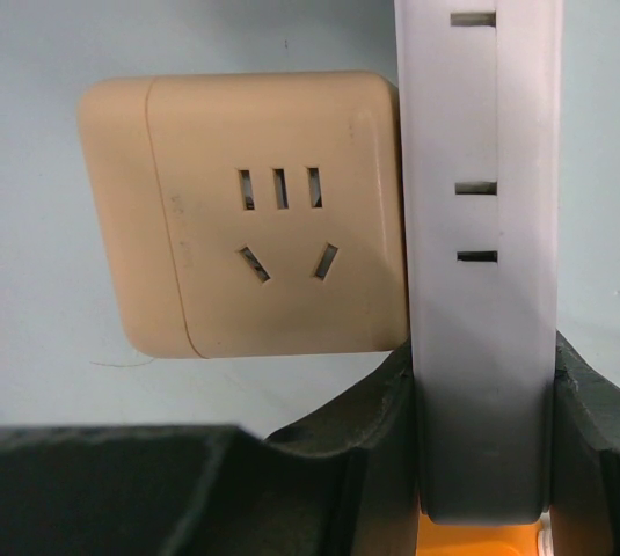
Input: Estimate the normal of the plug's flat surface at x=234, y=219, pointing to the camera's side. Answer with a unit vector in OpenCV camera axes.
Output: [-0.29, 0.26, -0.92]
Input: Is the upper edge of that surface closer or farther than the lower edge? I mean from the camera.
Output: closer
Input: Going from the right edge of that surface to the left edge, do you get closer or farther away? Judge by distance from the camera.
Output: farther away
